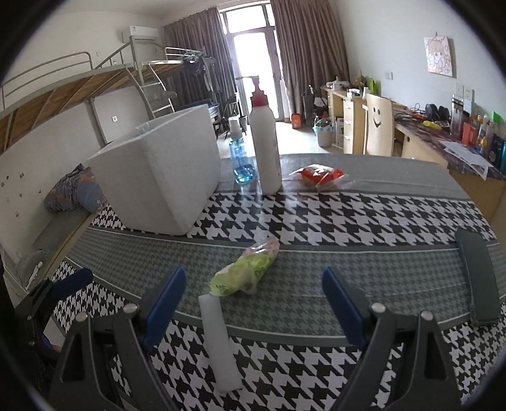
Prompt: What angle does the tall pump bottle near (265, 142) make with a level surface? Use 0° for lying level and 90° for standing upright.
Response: 82°

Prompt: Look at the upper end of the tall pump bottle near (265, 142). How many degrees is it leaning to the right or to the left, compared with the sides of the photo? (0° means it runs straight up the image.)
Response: 8° left

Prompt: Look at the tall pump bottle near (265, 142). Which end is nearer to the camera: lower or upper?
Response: Upper

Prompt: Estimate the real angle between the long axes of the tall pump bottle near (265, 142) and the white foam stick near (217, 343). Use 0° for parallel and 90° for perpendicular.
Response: 82°

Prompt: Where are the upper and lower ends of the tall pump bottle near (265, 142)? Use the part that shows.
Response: (257, 90) and (272, 194)

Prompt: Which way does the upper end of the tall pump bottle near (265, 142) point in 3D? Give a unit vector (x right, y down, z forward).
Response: (-0.16, -0.87, -0.47)

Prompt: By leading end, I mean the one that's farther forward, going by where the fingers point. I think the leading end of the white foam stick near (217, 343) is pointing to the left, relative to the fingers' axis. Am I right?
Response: Yes

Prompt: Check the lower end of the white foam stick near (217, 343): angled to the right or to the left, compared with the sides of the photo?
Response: Right

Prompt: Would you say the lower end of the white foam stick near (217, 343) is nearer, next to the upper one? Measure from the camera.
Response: Yes

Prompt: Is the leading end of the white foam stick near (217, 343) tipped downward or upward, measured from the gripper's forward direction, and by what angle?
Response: 22° up

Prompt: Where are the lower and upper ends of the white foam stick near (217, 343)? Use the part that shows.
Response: (231, 392) and (207, 293)

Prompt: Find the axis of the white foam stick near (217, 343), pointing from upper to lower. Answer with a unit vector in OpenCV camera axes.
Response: (0.29, 0.54, -0.79)

